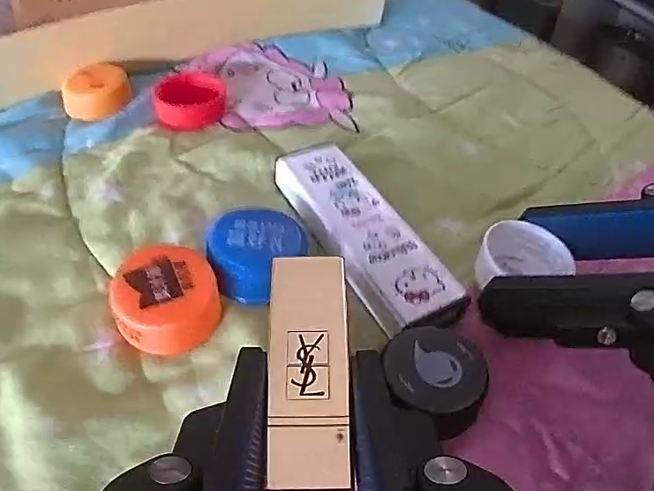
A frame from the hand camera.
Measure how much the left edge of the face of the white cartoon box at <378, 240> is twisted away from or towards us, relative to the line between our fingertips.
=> 4° towards
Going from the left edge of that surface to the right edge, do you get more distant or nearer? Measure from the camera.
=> more distant
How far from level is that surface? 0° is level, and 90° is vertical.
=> 2°
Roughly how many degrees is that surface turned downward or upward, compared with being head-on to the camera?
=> 44° up
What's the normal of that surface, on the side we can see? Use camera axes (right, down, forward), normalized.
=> [0.11, -0.67, -0.73]
